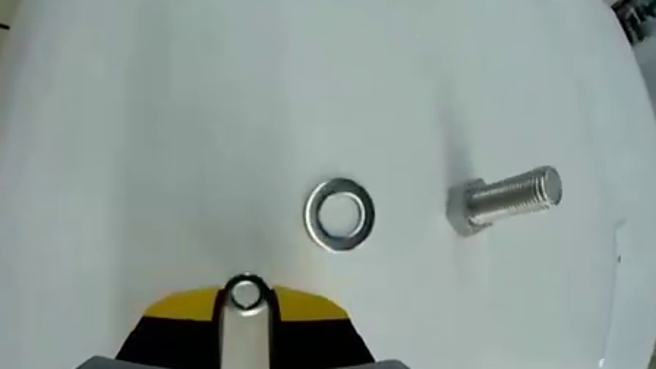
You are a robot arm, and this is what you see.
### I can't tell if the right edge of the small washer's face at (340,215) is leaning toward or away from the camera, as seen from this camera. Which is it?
away

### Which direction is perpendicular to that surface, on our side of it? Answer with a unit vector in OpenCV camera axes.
[0.27, -0.18, -0.95]

